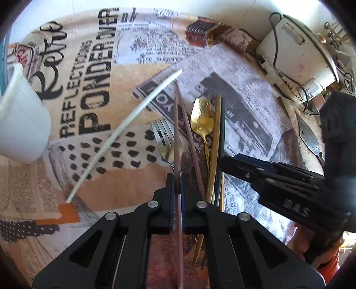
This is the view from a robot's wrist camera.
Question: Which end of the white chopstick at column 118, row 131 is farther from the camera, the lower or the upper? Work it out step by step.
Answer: Ends: upper column 181, row 69; lower column 67, row 203
Axis, lower to upper (right, down, forward): [0.52, -0.76, 0.38]
Result: the upper end

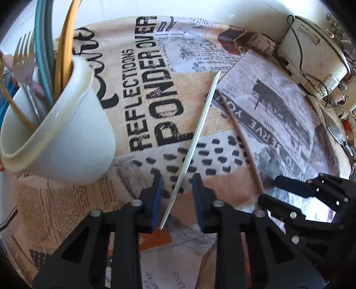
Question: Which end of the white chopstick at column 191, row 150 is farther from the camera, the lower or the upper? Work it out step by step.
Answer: Ends: upper column 218, row 70; lower column 160, row 229
Axis, lower to upper (right, down, forward): [0.36, -0.85, 0.38]
Result: the upper end

